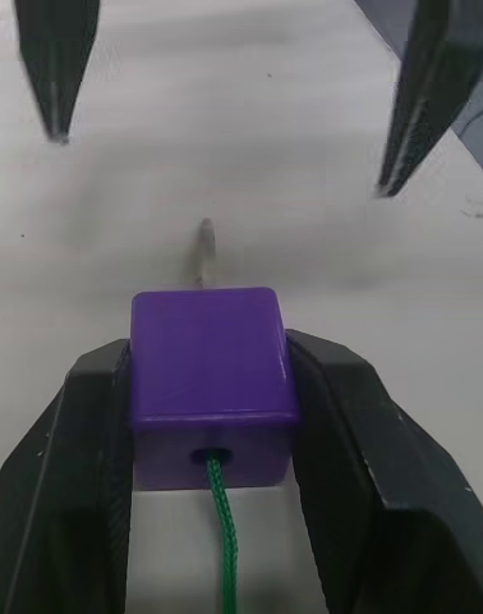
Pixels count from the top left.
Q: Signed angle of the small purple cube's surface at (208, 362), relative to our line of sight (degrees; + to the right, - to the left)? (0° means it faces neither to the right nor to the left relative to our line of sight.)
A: 1
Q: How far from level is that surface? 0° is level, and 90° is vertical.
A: 4 degrees.
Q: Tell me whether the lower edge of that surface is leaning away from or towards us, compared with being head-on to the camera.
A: Towards.
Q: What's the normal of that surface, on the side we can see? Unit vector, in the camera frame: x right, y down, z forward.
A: (0.06, -0.65, -0.76)
